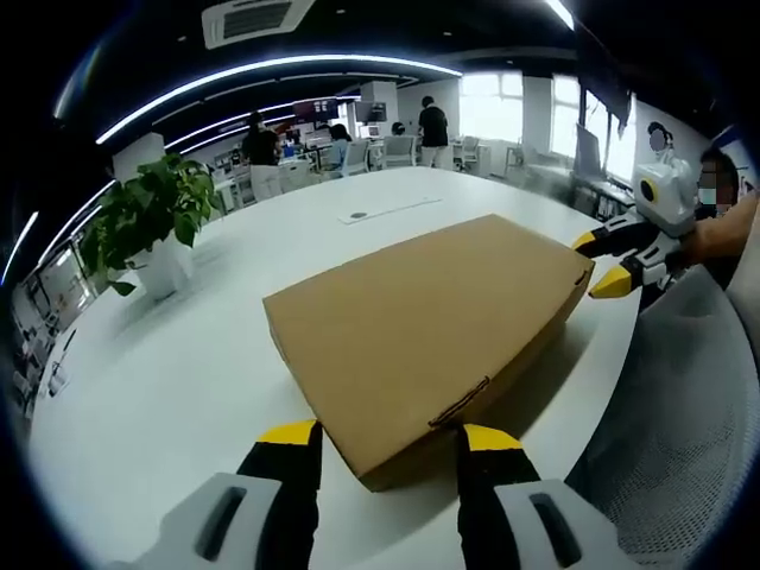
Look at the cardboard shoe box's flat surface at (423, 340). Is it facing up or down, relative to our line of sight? Up
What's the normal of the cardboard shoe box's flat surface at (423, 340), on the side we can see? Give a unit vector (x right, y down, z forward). [-0.08, -0.81, -0.59]
